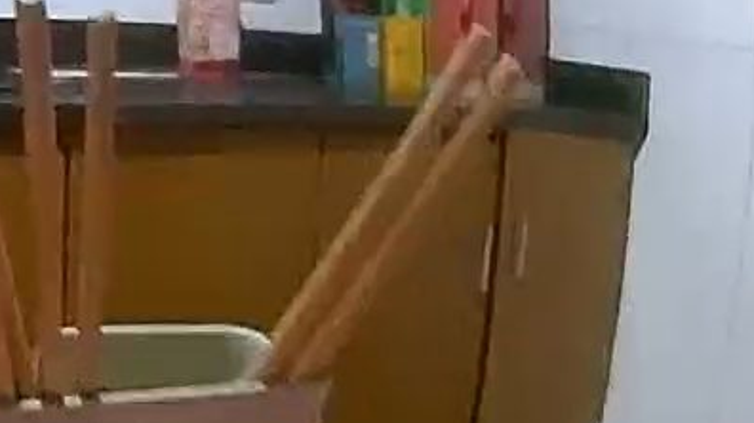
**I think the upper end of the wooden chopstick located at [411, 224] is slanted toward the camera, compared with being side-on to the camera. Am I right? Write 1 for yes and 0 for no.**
1

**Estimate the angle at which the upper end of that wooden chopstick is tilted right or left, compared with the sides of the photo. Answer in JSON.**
{"direction": "right", "degrees": 35}

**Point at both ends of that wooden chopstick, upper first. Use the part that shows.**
[518, 63] and [294, 380]

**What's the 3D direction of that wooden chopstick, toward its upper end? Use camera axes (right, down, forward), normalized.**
[0.59, -0.78, -0.20]

